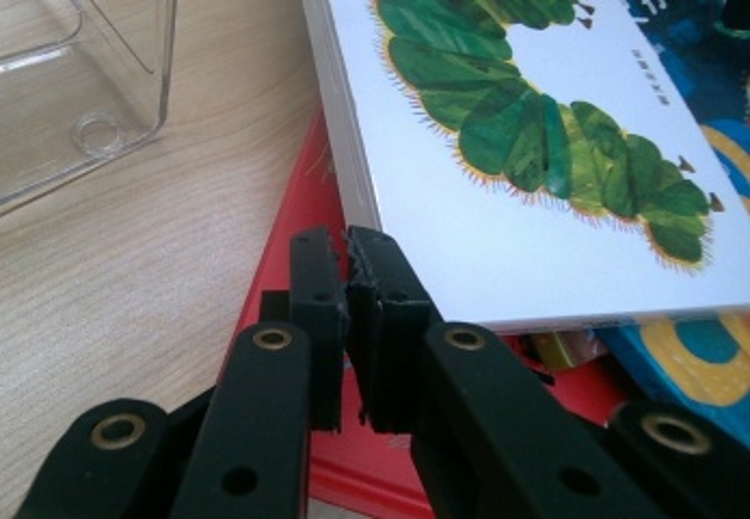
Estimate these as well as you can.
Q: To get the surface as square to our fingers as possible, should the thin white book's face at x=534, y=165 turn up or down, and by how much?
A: turn it 41° down
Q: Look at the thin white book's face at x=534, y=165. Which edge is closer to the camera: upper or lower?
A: lower
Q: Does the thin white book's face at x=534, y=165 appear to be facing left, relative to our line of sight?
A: nope
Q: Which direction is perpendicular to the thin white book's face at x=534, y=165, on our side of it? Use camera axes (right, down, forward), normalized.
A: (0.36, -0.39, -0.85)
